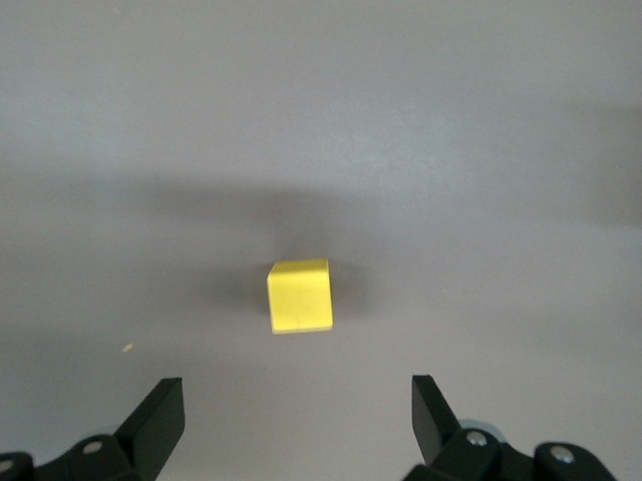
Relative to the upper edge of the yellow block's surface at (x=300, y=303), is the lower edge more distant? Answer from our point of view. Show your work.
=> Normal (right, down, forward): [-0.01, 0.16, -0.99]
Result: Yes
